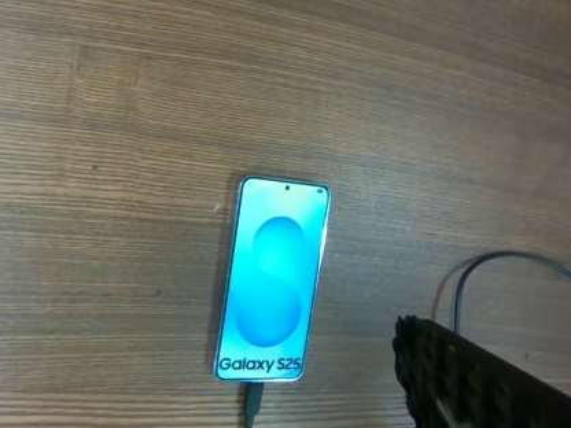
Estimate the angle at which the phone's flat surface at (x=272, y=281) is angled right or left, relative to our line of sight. right by 25°
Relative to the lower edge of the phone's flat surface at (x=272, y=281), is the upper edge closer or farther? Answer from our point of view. closer
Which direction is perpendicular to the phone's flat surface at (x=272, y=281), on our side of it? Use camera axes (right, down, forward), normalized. x=0.43, y=0.15, z=-0.89
